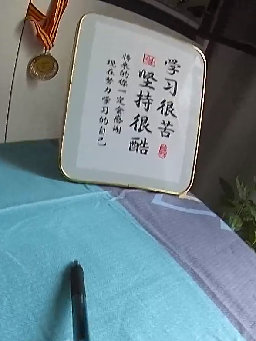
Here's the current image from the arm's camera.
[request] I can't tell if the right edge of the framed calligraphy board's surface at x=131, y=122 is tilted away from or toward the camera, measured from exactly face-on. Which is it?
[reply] Away.
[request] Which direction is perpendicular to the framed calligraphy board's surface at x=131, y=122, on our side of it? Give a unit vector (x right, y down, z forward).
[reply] (0.42, 0.05, -0.91)
